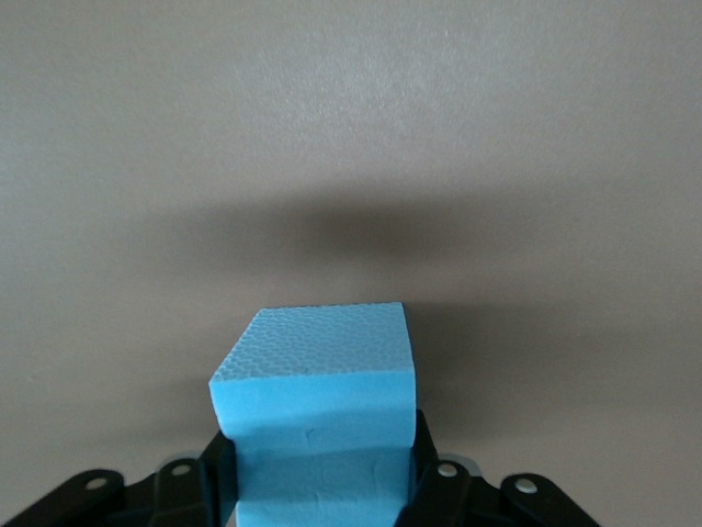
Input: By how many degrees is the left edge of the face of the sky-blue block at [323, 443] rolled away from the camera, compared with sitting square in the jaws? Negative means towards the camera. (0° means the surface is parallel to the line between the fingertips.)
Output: 1
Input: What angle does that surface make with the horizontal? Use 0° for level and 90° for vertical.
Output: 2°.
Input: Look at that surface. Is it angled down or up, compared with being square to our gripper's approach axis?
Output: Down.
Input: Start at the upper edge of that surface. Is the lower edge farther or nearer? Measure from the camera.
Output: Farther.
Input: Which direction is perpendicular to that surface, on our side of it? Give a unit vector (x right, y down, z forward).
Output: x=-0.02, y=0.23, z=-0.97
